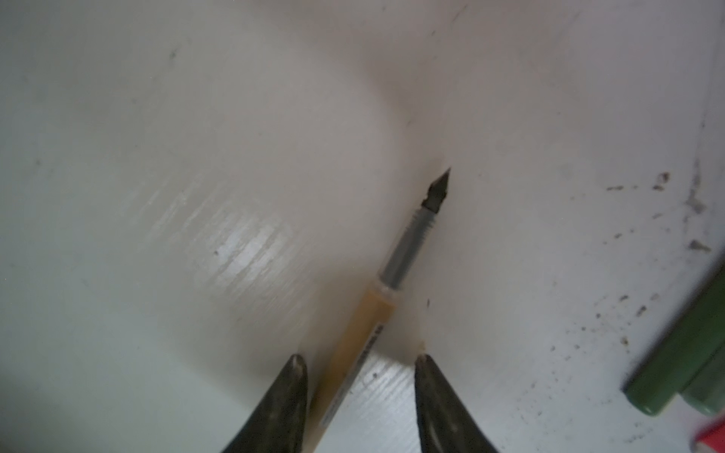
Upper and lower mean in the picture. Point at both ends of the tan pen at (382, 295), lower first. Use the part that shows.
(299, 448) and (449, 168)

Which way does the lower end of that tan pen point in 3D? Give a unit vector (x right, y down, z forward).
(-0.49, 0.87, 0.06)

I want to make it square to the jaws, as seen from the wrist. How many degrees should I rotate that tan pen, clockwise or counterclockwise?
Turn it counterclockwise by 31°.

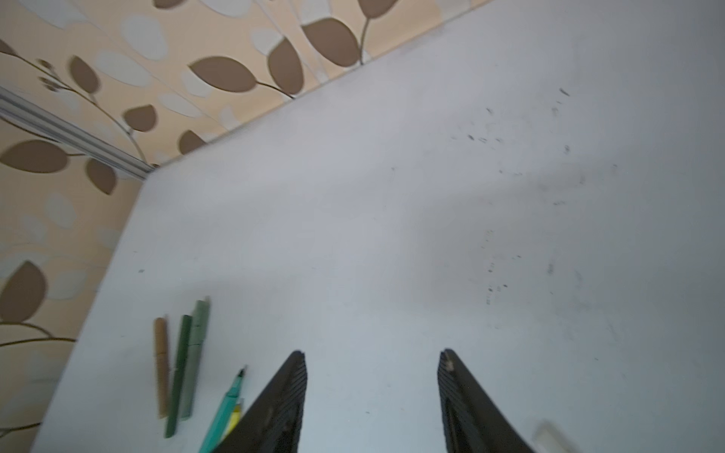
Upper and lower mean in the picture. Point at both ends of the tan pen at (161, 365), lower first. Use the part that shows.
(163, 417) and (159, 317)

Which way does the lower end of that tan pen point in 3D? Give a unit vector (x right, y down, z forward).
(0.49, 0.66, -0.57)

